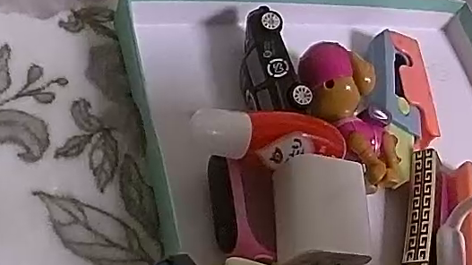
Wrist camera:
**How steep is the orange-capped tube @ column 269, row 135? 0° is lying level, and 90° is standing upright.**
5 degrees.

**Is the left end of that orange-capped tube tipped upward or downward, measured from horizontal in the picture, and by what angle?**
Up by 1 degree.

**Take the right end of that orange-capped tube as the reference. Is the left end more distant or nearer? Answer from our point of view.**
Nearer.

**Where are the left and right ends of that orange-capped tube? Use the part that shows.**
column 190, row 134 and column 347, row 136

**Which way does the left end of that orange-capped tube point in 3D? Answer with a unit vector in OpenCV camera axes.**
(-0.93, -0.02, -0.37)

